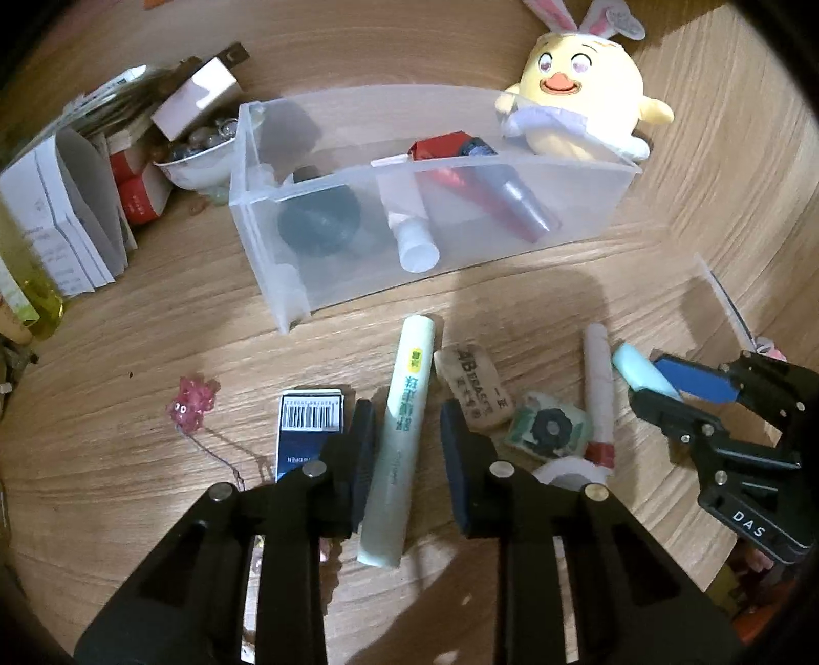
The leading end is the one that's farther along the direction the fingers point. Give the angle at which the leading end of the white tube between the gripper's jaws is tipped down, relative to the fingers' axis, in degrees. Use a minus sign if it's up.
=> -40
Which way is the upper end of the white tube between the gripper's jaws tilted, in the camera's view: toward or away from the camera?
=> away
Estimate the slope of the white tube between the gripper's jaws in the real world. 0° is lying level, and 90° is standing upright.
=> 1 deg
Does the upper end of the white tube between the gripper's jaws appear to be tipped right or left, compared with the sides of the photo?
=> right
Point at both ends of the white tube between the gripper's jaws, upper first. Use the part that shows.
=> (420, 315) and (378, 566)
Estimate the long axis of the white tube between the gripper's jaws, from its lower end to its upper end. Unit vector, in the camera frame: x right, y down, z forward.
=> x=0.15, y=-0.82, z=0.55
